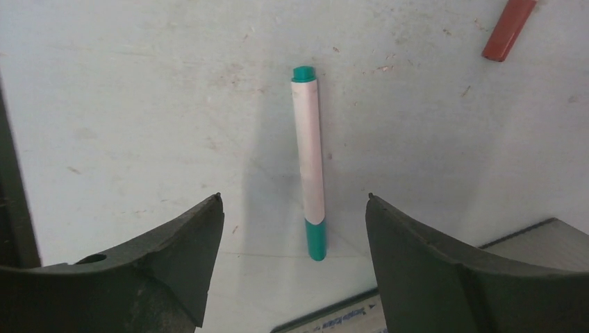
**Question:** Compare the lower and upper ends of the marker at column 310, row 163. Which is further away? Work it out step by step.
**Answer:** Ends: lower column 317, row 260; upper column 303, row 66
Axis, upper to lower (right, down, forward): (0.09, 0.90, 0.43)
Result: Lower.

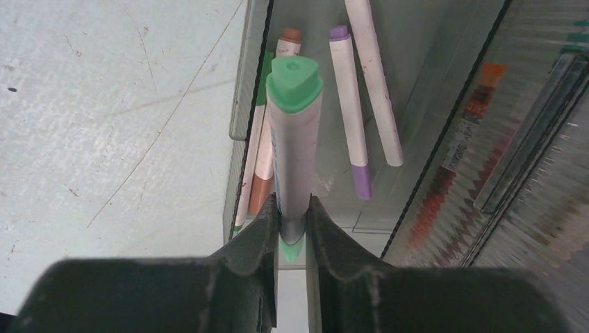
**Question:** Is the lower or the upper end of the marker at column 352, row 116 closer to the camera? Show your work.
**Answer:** Ends: upper column 338, row 26; lower column 364, row 199
Axis, lower to upper (right, down, forward): (-0.23, -0.85, -0.47)
Result: Upper.

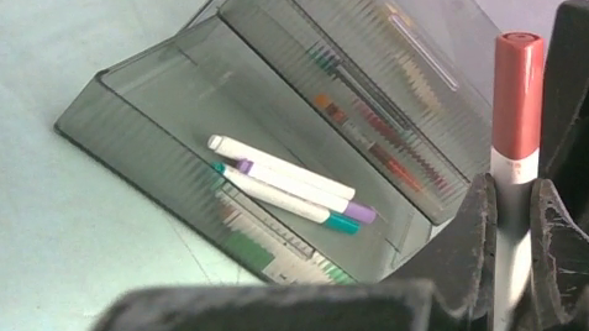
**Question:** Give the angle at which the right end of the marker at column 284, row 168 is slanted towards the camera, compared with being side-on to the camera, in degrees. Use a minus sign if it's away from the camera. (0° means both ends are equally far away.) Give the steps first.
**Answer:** Ends: right column 353, row 195; left column 209, row 138
Axis, left to right (right, down, forward): (0.84, 0.38, 0.40)
Result: -23

